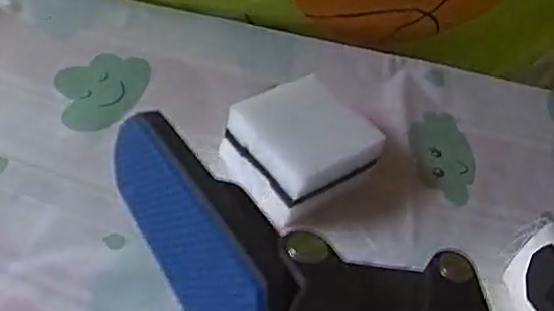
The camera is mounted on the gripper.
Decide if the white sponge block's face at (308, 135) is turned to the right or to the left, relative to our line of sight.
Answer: to the right
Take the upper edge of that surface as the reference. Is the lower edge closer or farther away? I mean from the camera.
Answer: closer
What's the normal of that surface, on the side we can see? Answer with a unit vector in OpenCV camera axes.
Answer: [0.25, -0.70, -0.67]
